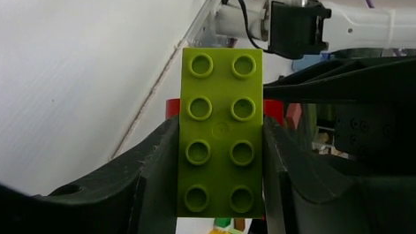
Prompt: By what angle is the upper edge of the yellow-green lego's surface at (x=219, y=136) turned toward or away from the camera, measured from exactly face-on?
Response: Away from the camera by 1°

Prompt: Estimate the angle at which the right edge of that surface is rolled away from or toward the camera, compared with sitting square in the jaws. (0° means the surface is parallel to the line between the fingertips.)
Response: Away from the camera by 2°

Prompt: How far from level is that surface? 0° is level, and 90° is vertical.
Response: 68°

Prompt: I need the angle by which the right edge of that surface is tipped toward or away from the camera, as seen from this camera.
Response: 0°

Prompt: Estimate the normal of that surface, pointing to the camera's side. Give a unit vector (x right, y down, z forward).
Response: x=-0.04, y=-0.08, z=-1.00

